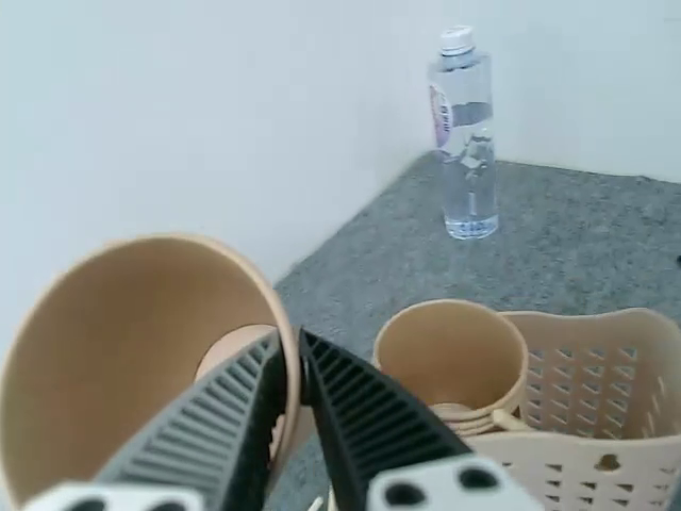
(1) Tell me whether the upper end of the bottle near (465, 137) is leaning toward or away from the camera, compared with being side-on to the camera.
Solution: Toward
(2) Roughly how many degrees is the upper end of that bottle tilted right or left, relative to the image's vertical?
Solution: 4 deg left
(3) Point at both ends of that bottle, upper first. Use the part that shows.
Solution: (457, 26) and (472, 238)
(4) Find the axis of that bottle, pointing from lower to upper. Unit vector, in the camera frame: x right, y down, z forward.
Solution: [-0.22, -0.79, -0.57]
